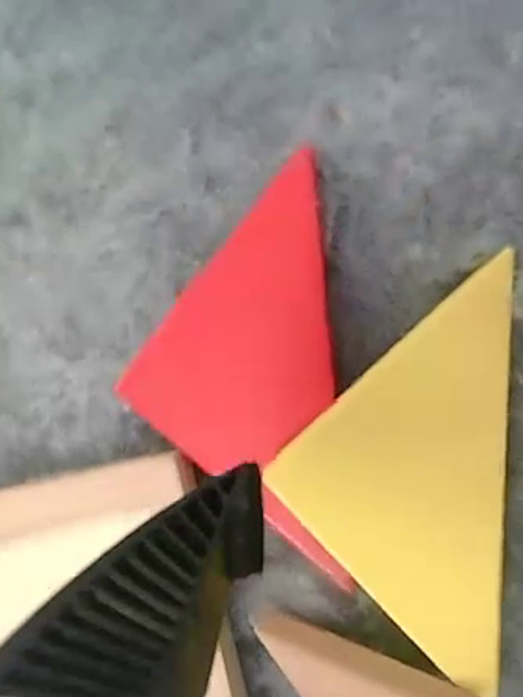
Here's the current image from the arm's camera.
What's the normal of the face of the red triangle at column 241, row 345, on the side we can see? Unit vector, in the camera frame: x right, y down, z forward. [-0.28, -0.06, -0.96]
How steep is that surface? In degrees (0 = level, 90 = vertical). 2°
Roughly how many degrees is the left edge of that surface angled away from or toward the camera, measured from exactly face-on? 18° away
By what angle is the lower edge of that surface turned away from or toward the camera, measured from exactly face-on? 4° toward
